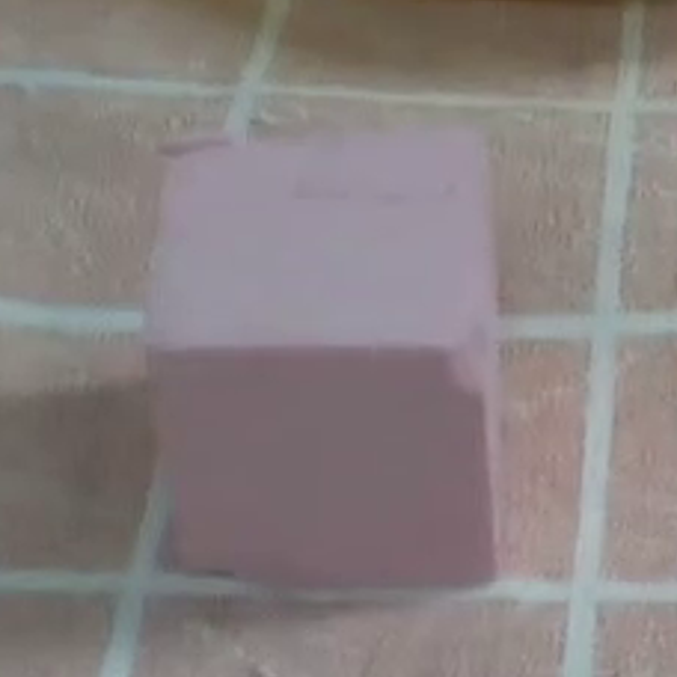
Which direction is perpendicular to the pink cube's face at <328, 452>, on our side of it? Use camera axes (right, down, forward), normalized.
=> [-0.11, 0.68, -0.73]
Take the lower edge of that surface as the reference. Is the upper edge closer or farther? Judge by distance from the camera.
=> Closer
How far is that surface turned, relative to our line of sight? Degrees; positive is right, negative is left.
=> -9
